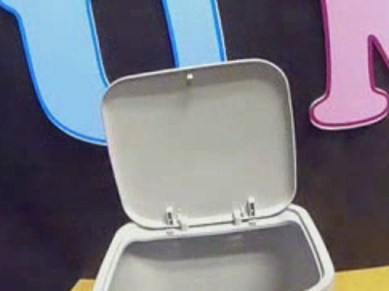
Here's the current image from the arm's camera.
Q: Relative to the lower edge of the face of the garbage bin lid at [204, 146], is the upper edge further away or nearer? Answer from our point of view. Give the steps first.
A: Normal (right, down, forward): x=0.01, y=0.39, z=-0.92
Result: Nearer.
